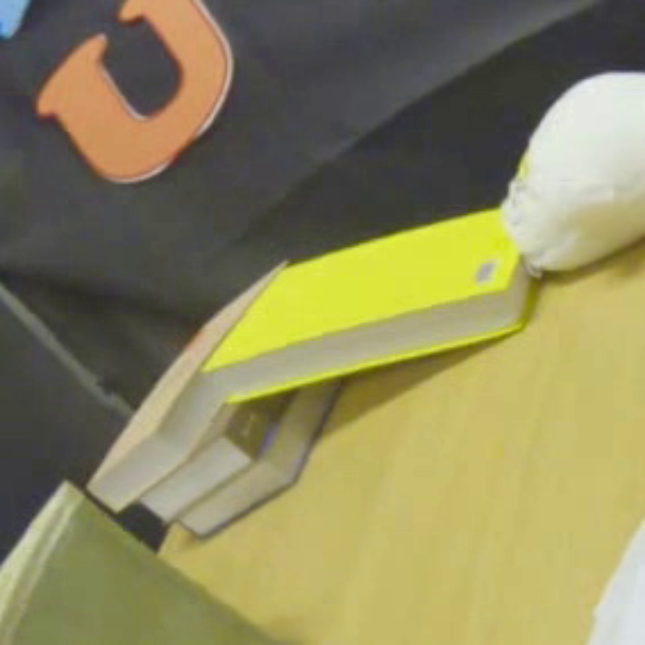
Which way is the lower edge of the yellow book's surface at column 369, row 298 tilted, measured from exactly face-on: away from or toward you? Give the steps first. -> Normal (right, down, forward): (-0.45, -0.80, -0.39)
Result: toward me
